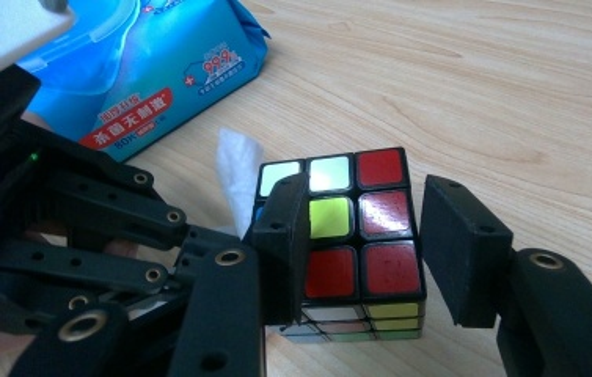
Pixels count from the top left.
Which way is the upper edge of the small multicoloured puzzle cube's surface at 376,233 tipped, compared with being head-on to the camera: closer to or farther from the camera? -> Farther from the camera
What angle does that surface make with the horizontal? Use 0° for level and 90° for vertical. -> 4°
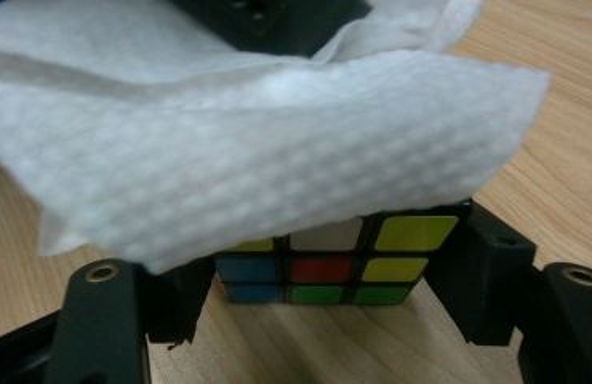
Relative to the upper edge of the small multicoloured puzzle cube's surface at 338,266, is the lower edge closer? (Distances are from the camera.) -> No
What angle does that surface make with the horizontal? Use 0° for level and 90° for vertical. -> 84°
